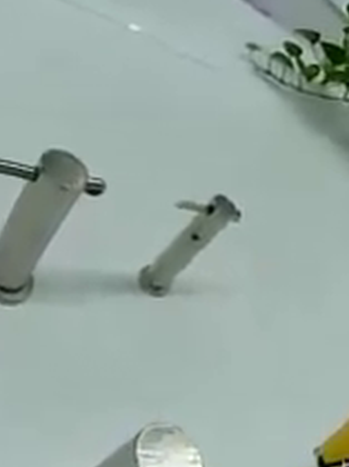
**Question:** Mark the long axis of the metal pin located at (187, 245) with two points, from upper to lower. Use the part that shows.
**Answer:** (229, 200) and (146, 290)

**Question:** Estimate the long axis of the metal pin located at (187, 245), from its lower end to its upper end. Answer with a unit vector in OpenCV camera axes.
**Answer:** [0.56, -0.62, -0.55]

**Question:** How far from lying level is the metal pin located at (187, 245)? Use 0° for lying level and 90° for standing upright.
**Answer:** 89°

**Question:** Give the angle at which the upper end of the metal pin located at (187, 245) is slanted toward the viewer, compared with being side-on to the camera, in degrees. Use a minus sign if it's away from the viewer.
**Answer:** 34

